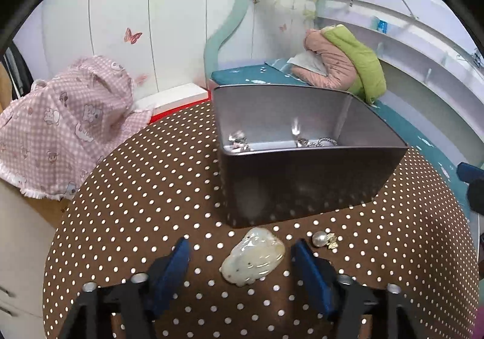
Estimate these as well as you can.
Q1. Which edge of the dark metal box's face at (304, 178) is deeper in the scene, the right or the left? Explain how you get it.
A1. Normal (right, down, forward): [0.18, 0.69, -0.70]
Result: Right

